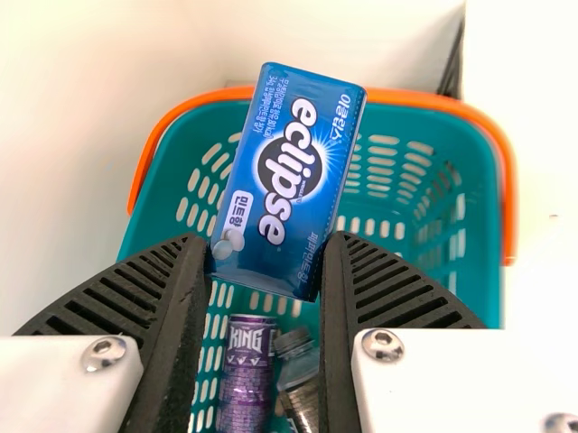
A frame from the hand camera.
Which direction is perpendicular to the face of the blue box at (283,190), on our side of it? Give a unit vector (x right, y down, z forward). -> (0.02, -0.04, -1.00)
